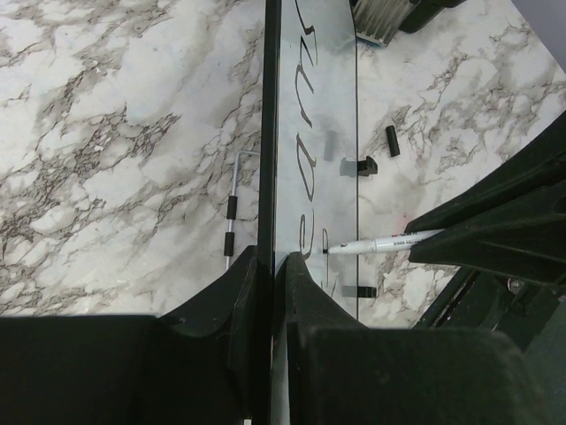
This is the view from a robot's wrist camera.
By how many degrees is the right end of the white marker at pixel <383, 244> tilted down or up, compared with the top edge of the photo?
9 degrees up
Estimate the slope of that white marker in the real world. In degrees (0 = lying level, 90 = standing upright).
35 degrees
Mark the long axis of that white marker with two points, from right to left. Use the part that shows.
<442, 234> and <328, 252>
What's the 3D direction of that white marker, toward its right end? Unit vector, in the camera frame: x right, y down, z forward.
(0.93, -0.19, -0.31)
